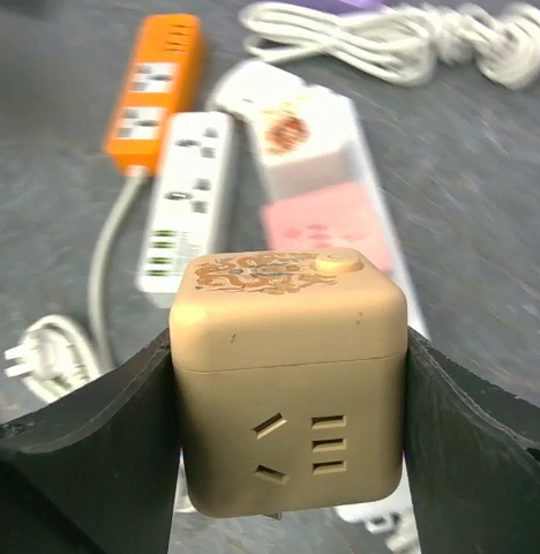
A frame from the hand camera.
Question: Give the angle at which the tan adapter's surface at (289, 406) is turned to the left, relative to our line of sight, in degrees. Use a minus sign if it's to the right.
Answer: -5

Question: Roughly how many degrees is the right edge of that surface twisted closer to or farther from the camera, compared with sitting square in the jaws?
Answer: 6° farther.

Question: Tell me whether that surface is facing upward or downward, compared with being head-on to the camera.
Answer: Down.

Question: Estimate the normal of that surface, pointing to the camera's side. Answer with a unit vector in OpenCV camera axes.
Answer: x=0.04, y=0.24, z=-0.97

